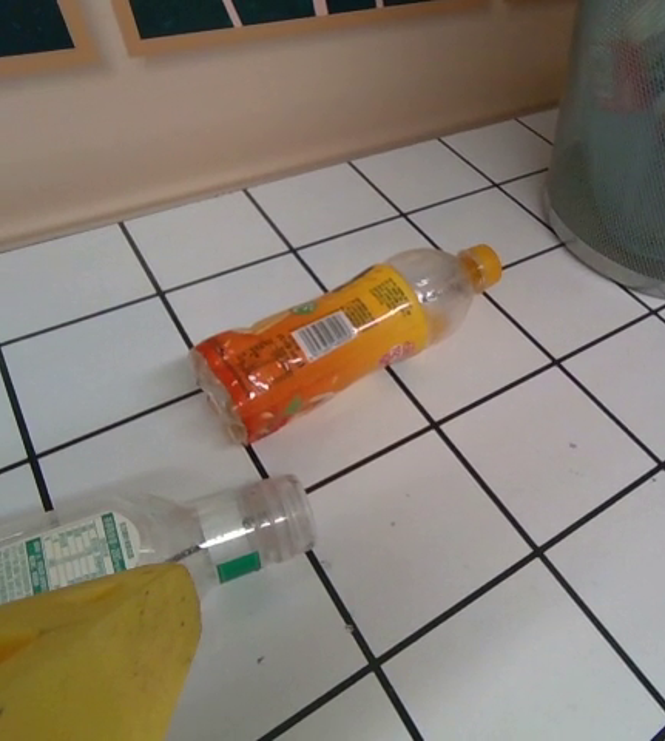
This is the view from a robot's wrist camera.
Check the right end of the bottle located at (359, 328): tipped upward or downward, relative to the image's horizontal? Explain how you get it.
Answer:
Ends: right (496, 254); left (213, 409)
Result: Up
